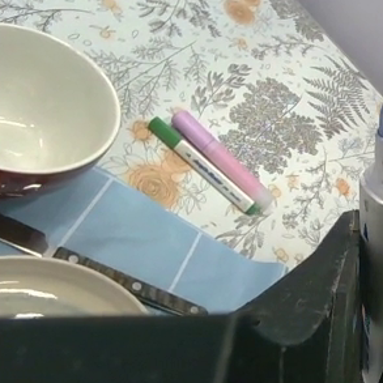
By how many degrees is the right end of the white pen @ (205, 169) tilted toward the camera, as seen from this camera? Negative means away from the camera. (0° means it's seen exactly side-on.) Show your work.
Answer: Ends: right (256, 215); left (151, 120)
Axis, left to right (right, down, forward): x=0.73, y=0.68, z=-0.01
Result: 1
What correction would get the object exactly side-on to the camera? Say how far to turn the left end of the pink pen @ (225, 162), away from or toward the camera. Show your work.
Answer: Ends: left (174, 114); right (274, 207)
Axis, right to left (right, down, forward): x=-0.72, y=-0.69, z=-0.04
Result: Turn it away from the camera by 3 degrees.
